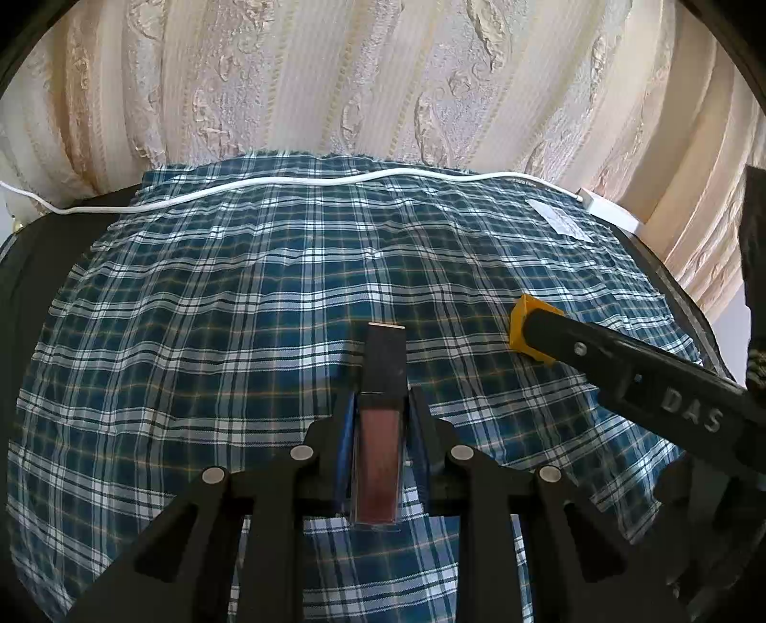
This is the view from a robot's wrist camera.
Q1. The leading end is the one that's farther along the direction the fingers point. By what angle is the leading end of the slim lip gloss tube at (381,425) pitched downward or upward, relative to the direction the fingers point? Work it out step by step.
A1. Ends: upper (387,323); lower (374,525)
Axis, lower to upper (right, down, forward): x=0.06, y=-0.77, z=0.63
Fingers: x=-0.03, y=-0.23, z=0.97
Result: 37 deg up

